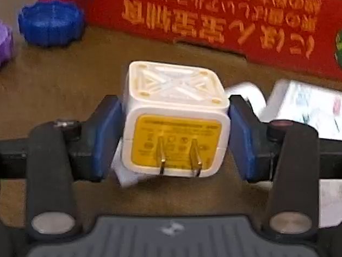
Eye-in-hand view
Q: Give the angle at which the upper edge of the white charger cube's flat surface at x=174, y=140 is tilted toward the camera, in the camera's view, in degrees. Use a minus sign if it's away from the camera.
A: 27
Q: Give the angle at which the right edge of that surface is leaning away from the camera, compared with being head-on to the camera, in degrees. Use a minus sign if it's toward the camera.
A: 8
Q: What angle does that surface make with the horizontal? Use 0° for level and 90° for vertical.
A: 71°
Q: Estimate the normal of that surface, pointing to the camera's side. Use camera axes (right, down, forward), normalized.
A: [0.11, 0.42, -0.90]
